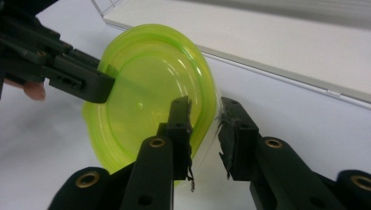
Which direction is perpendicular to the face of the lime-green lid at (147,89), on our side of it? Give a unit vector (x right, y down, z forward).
(-0.26, -0.09, -0.96)
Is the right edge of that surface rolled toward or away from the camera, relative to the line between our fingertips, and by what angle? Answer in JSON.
{"direction": "toward", "degrees": 16}
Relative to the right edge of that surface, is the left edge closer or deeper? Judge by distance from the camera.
Deeper.
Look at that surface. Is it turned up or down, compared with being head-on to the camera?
Up.
